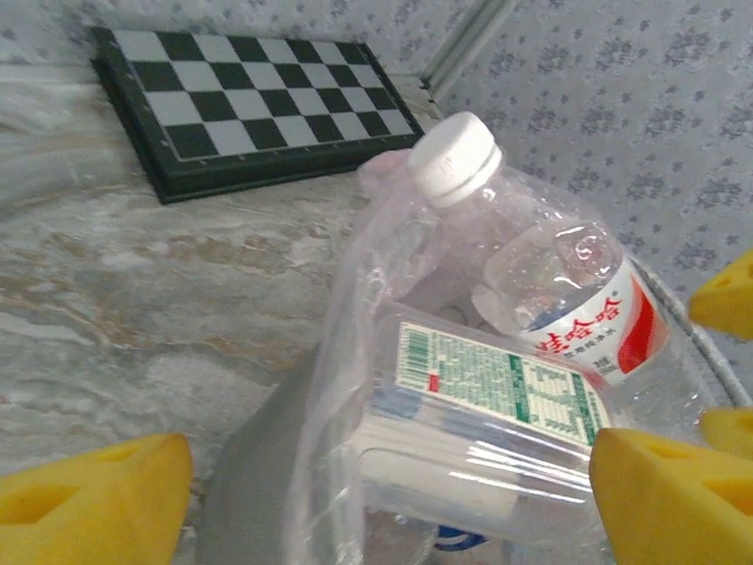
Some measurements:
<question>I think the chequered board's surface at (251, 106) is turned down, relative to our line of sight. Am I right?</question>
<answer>nope</answer>
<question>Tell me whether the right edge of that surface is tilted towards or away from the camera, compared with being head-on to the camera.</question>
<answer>away from the camera</answer>
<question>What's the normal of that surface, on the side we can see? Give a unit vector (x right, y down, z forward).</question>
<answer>x=0.49, y=-0.43, z=-0.76</answer>
